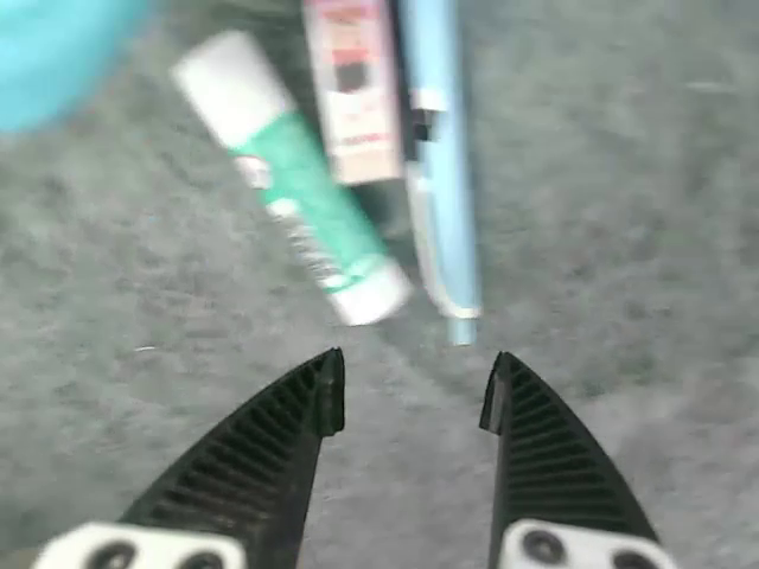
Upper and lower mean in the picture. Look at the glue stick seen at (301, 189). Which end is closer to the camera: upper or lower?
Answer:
upper
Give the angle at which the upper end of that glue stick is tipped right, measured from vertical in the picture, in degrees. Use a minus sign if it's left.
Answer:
-33
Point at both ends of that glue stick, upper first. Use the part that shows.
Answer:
(205, 39) and (384, 318)
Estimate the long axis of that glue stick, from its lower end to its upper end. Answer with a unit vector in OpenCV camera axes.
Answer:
[-0.50, -0.79, -0.35]
